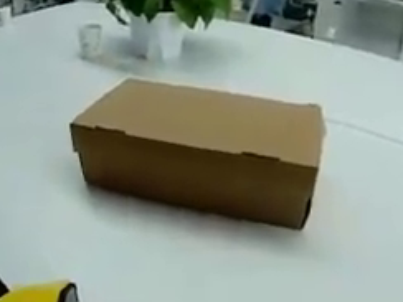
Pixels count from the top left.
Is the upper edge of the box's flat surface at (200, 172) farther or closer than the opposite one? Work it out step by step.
Normal (right, down, forward): x=-0.32, y=0.52, z=-0.79
Result: Closer.
